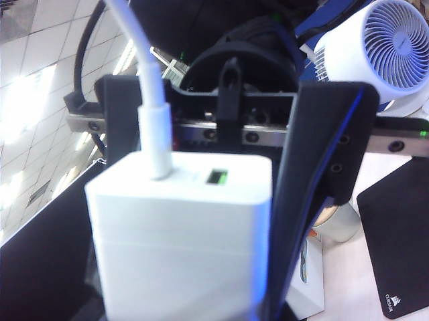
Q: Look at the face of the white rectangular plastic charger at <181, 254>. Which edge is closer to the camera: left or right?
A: The right edge.
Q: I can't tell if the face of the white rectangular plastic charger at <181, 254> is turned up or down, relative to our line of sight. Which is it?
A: Down.
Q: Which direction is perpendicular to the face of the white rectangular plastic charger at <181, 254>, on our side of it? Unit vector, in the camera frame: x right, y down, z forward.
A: [-0.16, 0.37, -0.91]
